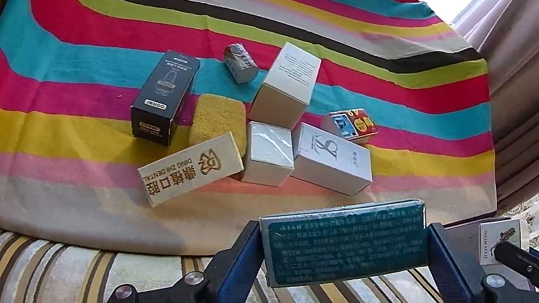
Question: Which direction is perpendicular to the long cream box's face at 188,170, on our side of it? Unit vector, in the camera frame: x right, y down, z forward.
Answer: [0.24, 0.08, -0.97]

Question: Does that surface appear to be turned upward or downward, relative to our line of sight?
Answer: Down.

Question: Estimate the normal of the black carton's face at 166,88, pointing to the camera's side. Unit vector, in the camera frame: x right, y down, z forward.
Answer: [0.35, -0.54, -0.76]

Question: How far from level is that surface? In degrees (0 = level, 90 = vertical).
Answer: 1 degree.

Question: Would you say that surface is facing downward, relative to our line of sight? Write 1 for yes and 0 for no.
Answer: 0

